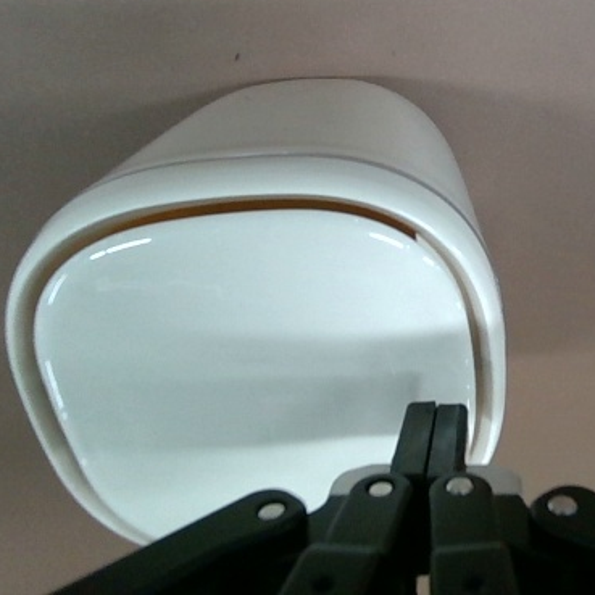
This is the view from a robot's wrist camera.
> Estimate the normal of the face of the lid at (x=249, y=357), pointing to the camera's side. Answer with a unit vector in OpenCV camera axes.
[-0.16, 0.52, -0.84]
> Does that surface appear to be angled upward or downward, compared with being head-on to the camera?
downward
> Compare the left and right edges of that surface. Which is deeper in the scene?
the left edge
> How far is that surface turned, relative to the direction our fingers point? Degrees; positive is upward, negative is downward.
-17
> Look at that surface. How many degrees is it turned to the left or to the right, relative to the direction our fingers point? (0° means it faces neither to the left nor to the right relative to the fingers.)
5 degrees to the right
